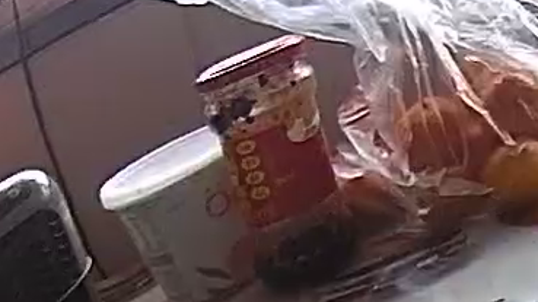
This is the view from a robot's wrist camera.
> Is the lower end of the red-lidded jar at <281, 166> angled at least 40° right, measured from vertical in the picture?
no
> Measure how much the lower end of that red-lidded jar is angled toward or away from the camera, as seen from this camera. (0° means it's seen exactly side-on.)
away by 13°
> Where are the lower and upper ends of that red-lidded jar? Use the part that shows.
<319, 282> and <249, 49>
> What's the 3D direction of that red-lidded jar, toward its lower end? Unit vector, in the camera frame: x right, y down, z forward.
[0.34, 0.92, 0.20]
